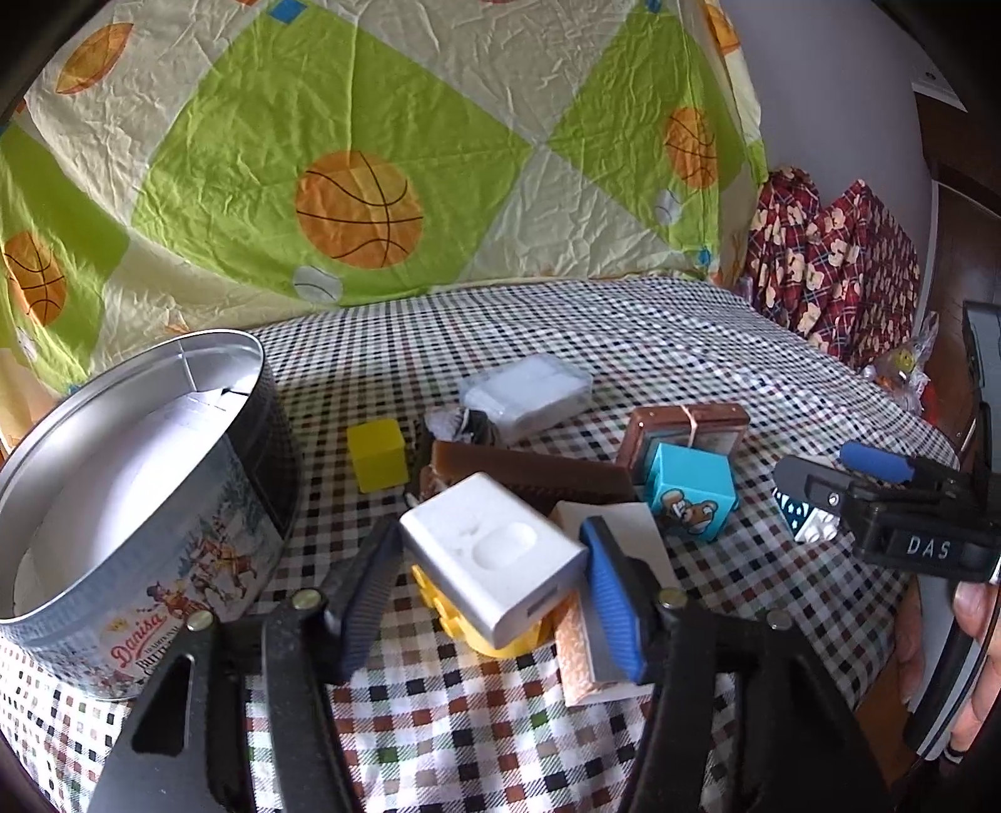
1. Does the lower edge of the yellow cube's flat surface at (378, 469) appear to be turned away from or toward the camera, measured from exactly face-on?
Away from the camera.
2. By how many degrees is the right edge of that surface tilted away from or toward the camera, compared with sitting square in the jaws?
Away from the camera by 19°.
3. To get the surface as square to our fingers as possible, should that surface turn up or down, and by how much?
Turn it up by 14°.
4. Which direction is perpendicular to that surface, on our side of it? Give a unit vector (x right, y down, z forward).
(0.35, 0.42, -0.84)
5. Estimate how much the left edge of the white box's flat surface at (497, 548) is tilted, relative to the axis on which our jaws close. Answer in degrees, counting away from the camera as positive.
4
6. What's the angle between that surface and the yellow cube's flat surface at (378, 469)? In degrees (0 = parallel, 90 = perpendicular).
85°.
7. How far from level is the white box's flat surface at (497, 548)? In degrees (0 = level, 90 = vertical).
3°.
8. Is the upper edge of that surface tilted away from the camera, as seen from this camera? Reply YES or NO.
YES
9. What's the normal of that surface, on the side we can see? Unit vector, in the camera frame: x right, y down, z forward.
(-0.04, -0.84, -0.55)
